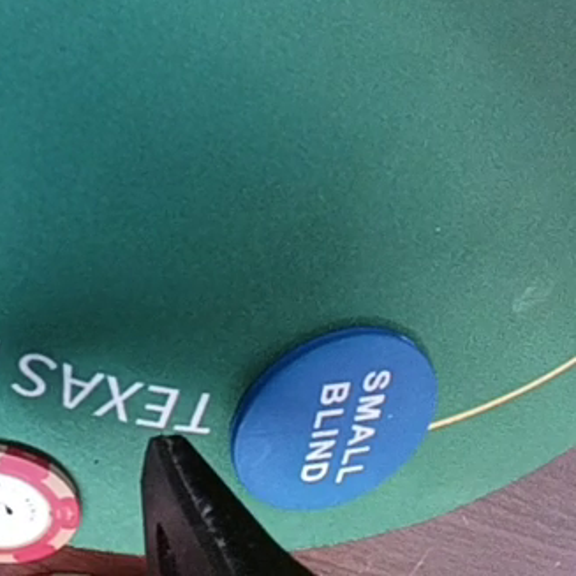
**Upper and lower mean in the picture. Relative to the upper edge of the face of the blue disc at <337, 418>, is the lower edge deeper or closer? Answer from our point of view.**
deeper

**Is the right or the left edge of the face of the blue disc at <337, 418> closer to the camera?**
left

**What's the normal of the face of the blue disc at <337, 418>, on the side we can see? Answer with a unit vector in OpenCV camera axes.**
(0.31, 0.41, -0.86)

